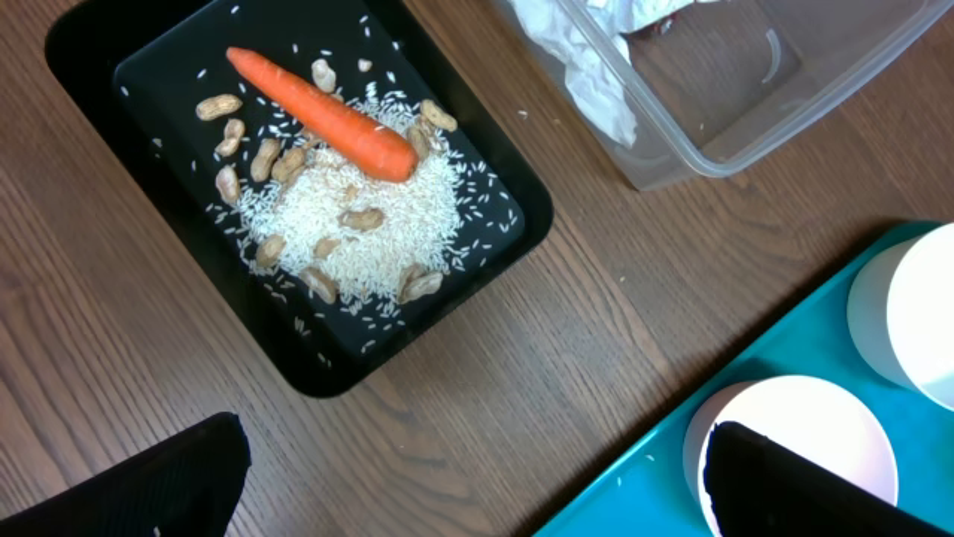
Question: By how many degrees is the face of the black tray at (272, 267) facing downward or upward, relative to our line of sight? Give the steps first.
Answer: Normal (right, down, forward): x=0.06, y=-0.06, z=-1.00
Result: 4 degrees upward.

